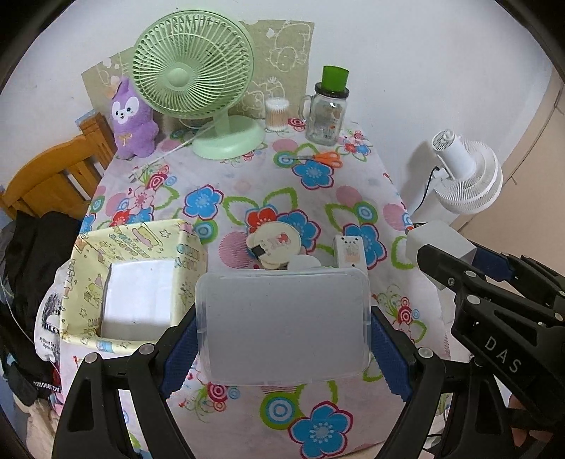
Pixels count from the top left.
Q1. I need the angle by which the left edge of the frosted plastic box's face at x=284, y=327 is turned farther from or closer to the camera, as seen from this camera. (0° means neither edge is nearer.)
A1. Closer by 3 degrees

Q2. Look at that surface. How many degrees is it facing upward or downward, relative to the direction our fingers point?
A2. Up by 27 degrees

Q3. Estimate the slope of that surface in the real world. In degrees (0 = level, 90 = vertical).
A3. 16 degrees

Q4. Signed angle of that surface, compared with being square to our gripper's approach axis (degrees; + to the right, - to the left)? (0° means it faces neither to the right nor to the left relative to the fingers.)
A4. 2

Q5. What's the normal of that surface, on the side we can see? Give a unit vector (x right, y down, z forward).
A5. [0.04, -0.29, -0.96]

